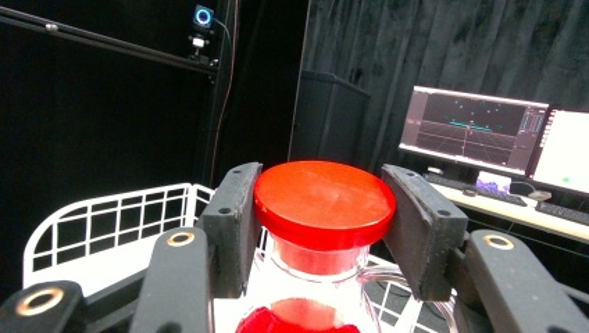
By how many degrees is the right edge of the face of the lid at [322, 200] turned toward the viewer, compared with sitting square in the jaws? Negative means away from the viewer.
-4
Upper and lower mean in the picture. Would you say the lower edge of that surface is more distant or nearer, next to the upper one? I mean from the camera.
Nearer
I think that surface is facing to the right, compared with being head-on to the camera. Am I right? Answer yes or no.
Yes
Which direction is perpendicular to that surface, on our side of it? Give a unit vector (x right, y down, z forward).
[0.08, -0.92, -0.39]
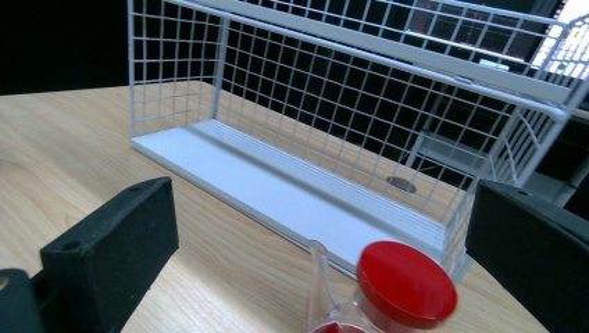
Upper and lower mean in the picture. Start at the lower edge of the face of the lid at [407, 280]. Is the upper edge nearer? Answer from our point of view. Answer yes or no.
No
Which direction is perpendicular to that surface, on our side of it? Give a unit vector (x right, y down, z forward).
[0.25, -0.83, -0.49]
